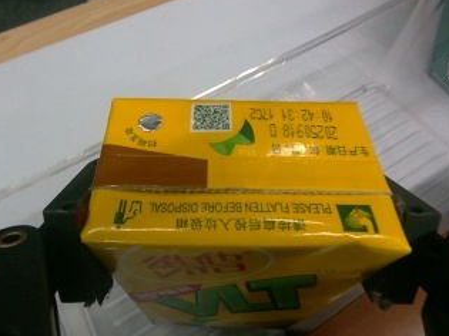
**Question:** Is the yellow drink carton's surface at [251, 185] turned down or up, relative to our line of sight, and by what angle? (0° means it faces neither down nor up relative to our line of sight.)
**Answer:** up by 28 degrees

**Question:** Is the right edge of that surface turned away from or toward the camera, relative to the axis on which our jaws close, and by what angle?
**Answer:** toward the camera by 1 degree

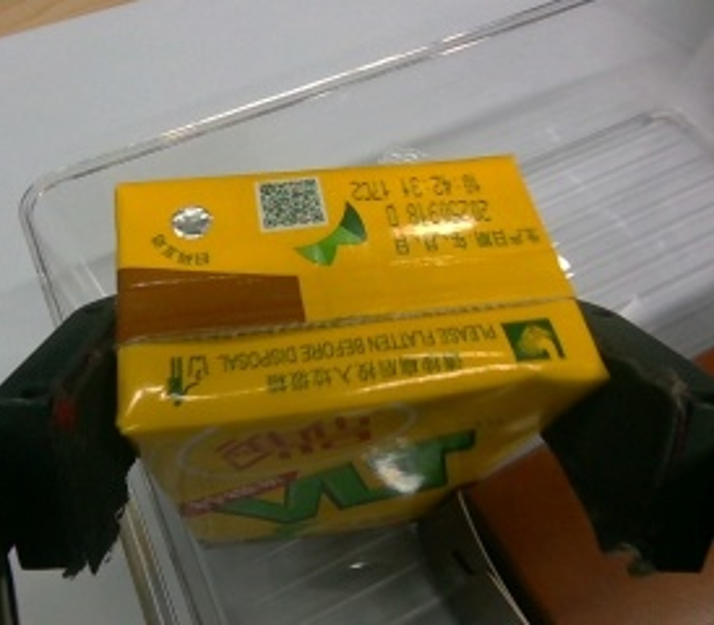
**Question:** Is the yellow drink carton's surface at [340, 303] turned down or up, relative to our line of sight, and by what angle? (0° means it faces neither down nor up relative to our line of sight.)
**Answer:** up by 26 degrees

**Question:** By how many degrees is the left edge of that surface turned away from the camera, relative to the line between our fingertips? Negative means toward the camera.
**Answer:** -2

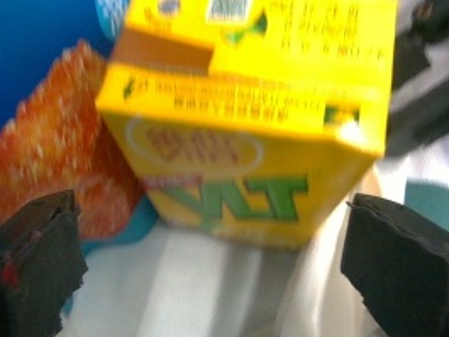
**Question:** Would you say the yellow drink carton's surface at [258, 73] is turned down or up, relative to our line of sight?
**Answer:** up

